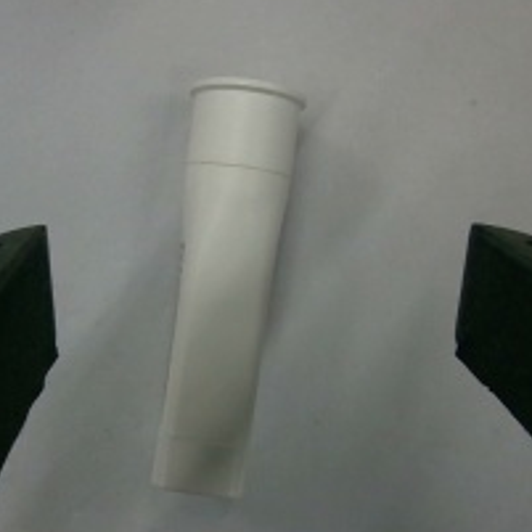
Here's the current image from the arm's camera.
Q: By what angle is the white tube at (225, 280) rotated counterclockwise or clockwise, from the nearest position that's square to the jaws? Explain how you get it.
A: Ends: upper (253, 79); lower (196, 494)
Axis, lower to upper (right, down, forward): x=0.14, y=-0.99, z=-0.06
Fingers: x=-0.09, y=-0.38, z=0.92
Result: CW by 8 degrees
